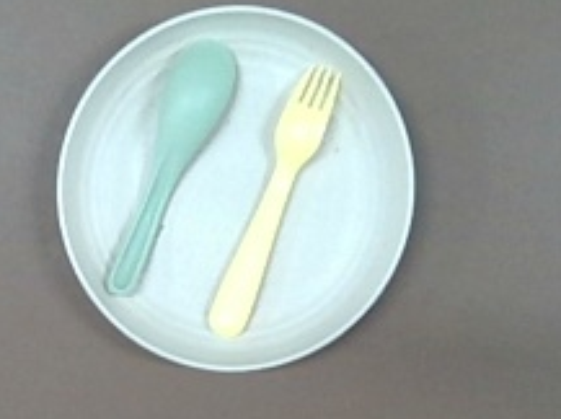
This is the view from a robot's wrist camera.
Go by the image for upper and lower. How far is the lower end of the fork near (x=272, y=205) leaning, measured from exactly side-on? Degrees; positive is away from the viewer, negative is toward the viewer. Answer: 3
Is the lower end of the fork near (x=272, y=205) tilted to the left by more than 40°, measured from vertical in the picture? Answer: no
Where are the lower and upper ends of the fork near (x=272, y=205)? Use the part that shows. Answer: (x=221, y=335) and (x=326, y=67)
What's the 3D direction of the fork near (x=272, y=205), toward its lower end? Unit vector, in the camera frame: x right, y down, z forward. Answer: (-0.36, 0.93, 0.04)
